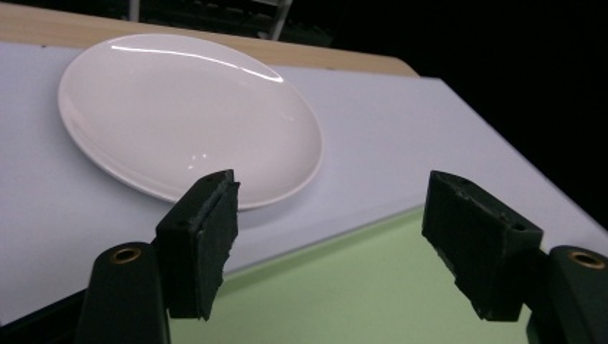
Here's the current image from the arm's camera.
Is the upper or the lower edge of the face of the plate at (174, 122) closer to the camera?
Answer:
the lower edge
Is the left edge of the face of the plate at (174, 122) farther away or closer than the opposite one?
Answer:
closer
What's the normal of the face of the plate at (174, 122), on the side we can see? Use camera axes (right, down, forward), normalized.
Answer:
[0.40, -0.61, -0.69]
